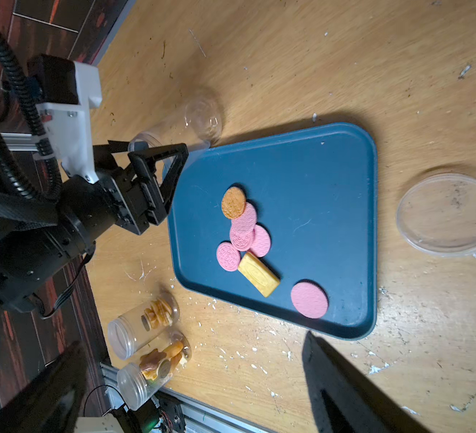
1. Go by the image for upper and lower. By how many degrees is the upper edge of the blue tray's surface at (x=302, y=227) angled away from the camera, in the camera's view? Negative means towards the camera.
-13
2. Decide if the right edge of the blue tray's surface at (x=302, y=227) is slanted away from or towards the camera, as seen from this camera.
towards
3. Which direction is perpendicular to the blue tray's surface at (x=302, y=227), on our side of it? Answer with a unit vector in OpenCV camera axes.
[-0.53, 0.18, -0.83]
